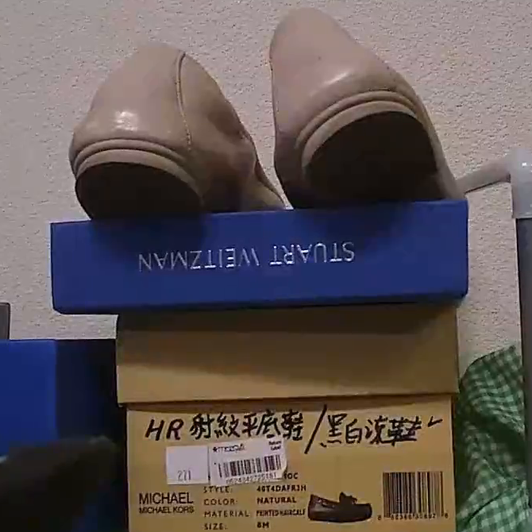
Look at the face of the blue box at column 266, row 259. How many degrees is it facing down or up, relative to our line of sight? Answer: 3° down.
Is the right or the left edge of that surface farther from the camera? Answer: Left.
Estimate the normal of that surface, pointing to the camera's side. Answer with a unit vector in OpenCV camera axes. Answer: x=-0.22, y=0.06, z=-0.97
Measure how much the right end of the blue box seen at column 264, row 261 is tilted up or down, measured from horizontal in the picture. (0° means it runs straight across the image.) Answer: 3° up.
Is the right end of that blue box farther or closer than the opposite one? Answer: Closer.
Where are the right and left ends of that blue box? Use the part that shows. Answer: column 468, row 251 and column 51, row 271
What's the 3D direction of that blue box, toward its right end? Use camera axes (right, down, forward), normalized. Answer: x=0.97, y=-0.04, z=-0.23
